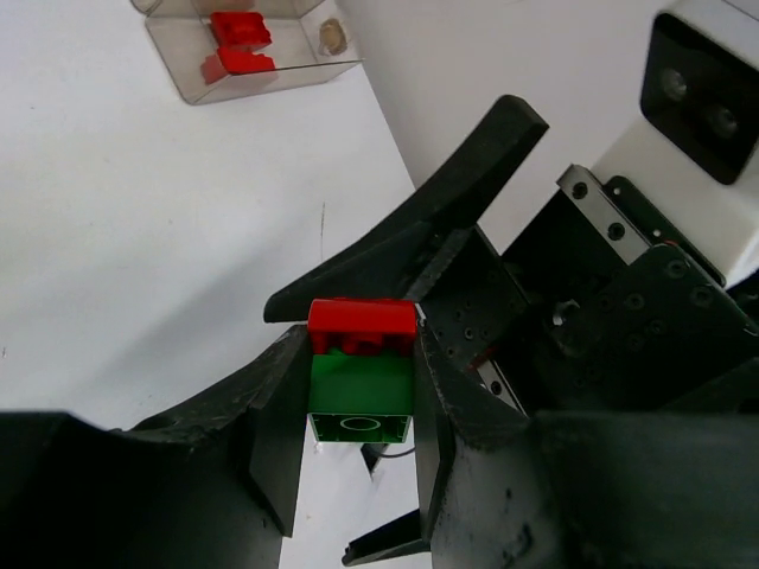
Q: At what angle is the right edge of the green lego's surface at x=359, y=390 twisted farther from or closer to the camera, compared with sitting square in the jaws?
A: Farther by 4°
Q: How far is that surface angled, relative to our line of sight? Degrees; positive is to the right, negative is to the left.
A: 1
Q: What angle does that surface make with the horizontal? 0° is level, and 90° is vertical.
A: 49°
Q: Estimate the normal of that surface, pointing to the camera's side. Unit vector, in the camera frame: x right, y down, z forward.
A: x=0.06, y=-0.35, z=-0.93
